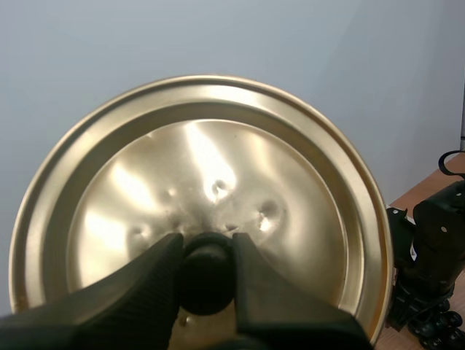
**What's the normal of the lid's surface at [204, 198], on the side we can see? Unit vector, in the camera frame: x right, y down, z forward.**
x=0.00, y=-0.01, z=-1.00

